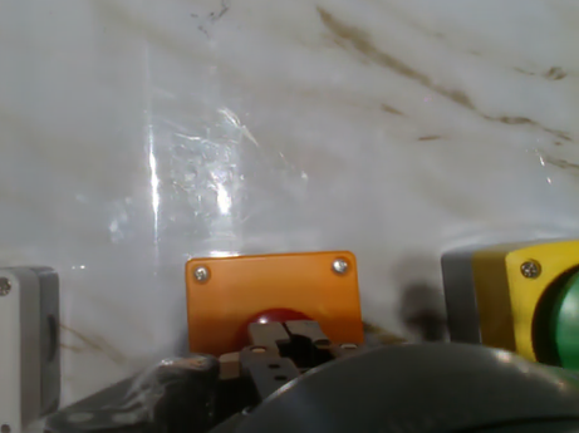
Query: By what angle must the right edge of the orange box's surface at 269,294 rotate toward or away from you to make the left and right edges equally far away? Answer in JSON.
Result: {"turn": "toward", "degrees": 7}
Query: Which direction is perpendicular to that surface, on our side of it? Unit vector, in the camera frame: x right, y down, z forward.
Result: x=0.16, y=-0.12, z=-0.98
